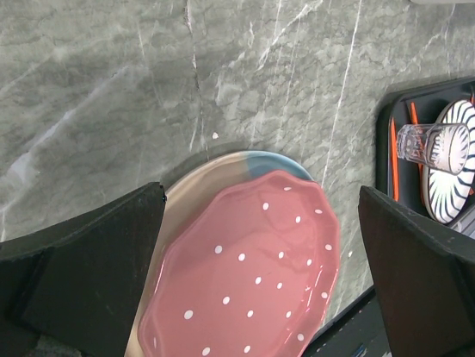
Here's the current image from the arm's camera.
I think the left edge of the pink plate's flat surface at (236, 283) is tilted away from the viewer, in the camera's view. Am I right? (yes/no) no
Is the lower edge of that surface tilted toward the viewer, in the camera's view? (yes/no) no
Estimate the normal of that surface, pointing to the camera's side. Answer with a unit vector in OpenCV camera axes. (0.58, 0.21, -0.79)
